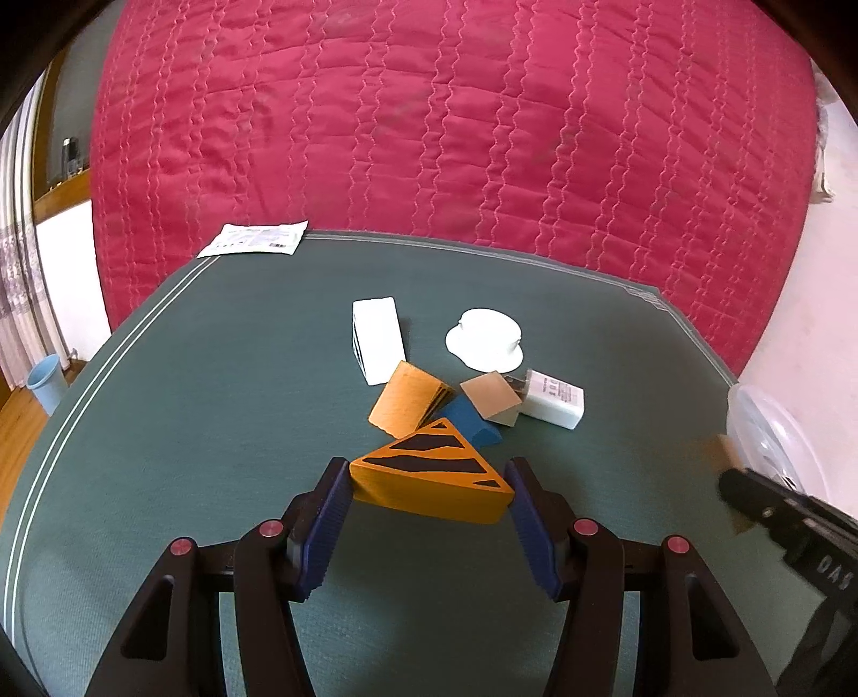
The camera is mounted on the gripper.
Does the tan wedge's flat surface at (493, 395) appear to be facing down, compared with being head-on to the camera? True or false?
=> false
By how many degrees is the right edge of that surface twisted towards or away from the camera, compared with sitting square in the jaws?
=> towards by 1 degree
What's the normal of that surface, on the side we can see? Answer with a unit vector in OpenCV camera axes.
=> x=0.00, y=-0.72, z=-0.70
